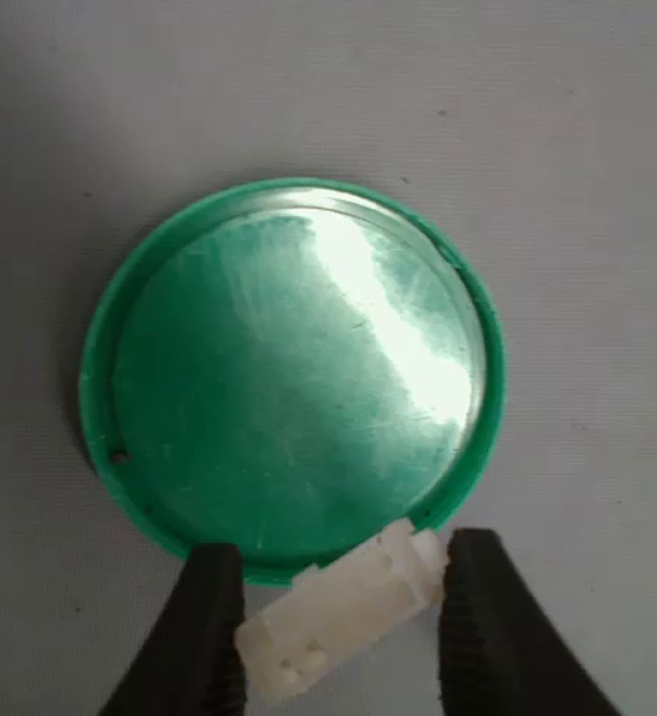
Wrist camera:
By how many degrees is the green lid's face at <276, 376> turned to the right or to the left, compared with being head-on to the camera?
7 degrees to the right
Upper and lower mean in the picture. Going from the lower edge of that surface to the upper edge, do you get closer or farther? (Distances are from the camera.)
closer
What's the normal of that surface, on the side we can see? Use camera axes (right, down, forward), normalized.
x=0.17, y=0.21, z=-0.96
